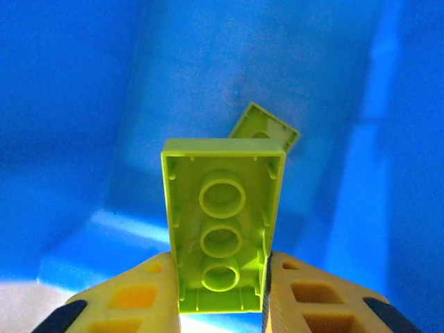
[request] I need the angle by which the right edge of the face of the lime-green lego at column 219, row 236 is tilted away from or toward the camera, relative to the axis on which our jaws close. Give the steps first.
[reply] Normal (right, down, forward): x=0.05, y=0.35, z=-0.93
Line between the fingertips: x=1.00, y=-0.01, z=0.00
Result: away by 3°
